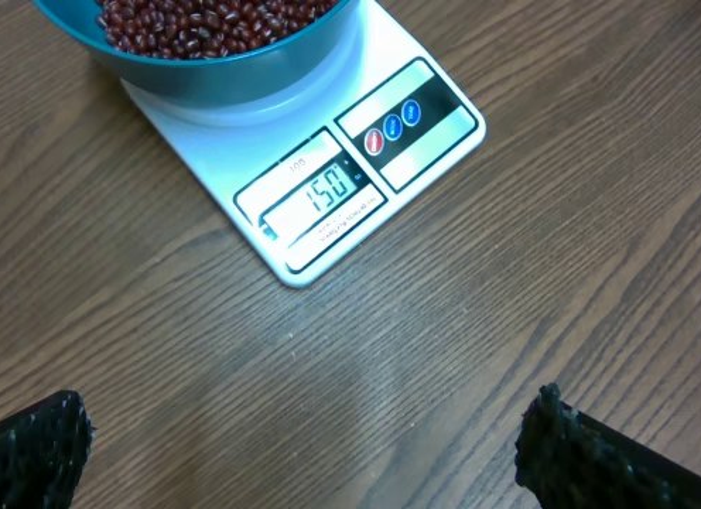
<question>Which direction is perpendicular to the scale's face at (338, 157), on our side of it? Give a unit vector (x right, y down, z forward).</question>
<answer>[0.15, -0.15, -0.98]</answer>
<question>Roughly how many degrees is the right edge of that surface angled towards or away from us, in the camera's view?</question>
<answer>7° away from us</answer>
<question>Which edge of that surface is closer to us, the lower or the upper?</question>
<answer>the lower edge</answer>
